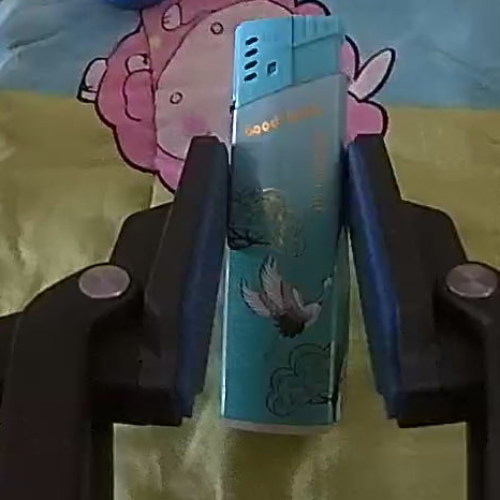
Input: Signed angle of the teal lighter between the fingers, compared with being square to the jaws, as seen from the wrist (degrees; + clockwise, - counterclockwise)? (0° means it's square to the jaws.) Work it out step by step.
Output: Ends: upper (285, 15); lower (283, 431)
Axis, lower to upper (right, down, forward): x=0.02, y=-1.00, z=0.09
Fingers: x=0.05, y=-0.61, z=0.79
Result: 0
